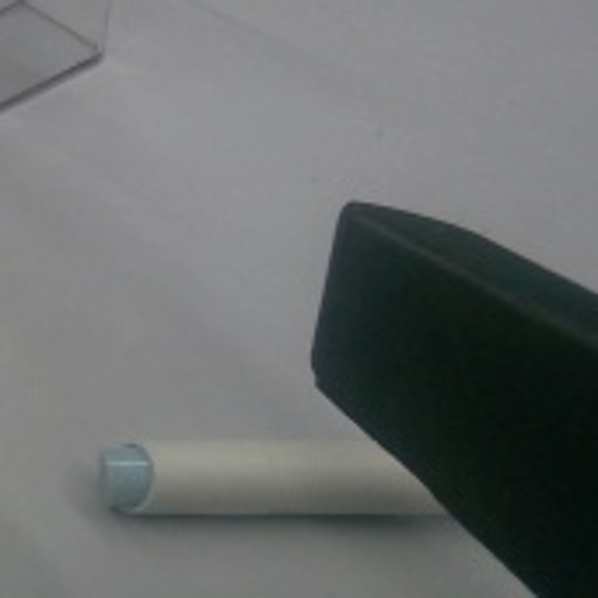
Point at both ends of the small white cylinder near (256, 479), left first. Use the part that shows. (104, 481) and (433, 476)
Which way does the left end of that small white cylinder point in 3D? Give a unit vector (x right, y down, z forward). (-0.91, 0.07, -0.41)
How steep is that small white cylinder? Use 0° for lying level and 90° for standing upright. 0 degrees
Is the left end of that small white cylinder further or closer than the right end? Closer
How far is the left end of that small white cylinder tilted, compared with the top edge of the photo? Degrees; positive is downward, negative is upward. 1
